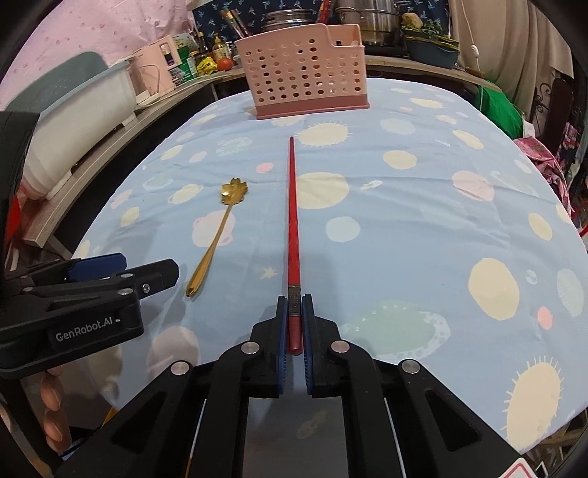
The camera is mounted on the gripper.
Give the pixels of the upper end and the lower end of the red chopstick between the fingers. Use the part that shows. [291, 136] and [295, 355]
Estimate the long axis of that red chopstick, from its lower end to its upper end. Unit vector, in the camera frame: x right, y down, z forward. x=-0.02, y=-0.75, z=0.66
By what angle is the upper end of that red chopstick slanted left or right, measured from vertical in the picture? 1 degree left
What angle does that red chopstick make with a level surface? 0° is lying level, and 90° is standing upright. 2 degrees
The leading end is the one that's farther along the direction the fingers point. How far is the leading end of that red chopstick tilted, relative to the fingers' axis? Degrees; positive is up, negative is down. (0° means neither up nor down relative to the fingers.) 36
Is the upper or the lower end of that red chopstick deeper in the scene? the upper end
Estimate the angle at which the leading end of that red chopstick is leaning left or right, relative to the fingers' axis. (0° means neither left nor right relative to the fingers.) 1 degree left
